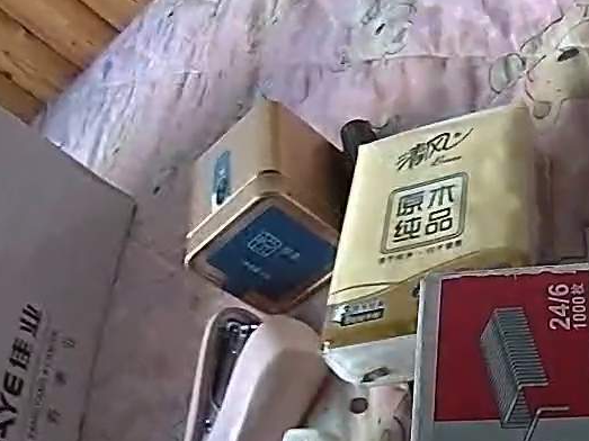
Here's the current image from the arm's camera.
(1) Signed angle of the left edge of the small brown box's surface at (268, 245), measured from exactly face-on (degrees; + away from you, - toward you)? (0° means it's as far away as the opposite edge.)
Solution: 0
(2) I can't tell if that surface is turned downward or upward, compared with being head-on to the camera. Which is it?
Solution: Down.
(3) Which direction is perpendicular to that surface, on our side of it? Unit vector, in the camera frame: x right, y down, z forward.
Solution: (0.02, 0.65, -0.76)
